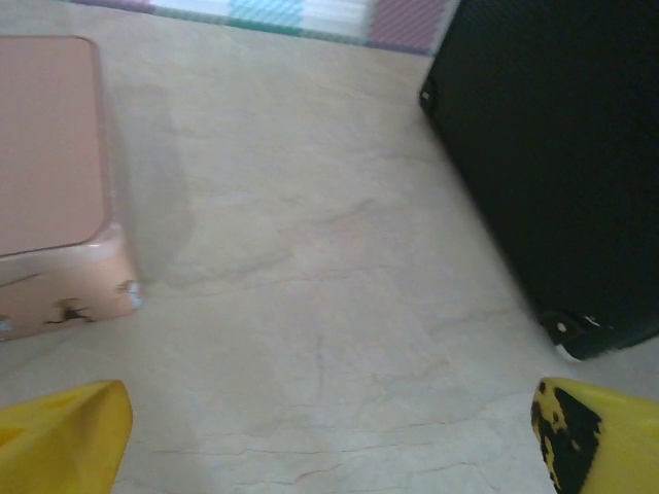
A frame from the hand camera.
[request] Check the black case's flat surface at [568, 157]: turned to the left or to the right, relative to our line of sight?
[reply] to the left
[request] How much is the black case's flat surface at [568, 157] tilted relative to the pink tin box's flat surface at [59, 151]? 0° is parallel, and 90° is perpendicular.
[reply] 90 deg
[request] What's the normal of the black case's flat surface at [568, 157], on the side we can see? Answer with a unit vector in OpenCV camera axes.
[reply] [-0.95, 0.15, -0.28]
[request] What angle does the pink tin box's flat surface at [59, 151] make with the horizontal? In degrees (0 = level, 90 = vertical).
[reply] 3 deg
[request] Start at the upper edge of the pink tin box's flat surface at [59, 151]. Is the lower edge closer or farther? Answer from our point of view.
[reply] closer
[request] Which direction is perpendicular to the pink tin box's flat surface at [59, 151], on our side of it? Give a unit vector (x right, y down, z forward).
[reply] [0.16, -0.52, -0.84]
